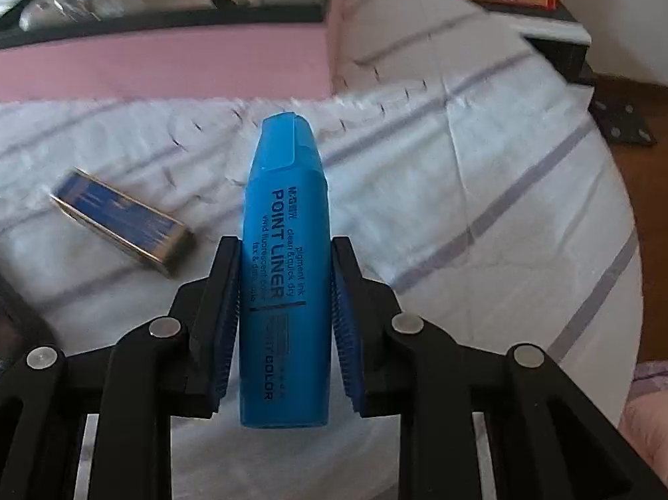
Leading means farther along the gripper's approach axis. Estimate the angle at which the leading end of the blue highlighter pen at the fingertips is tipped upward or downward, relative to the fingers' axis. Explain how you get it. Ends: upper 289,113; lower 285,428
Axis, lower to upper (right, down, forward): [-0.05, -0.91, 0.42]
Fingers: [-0.12, -0.49, 0.87]
Result: Upward by 36°.
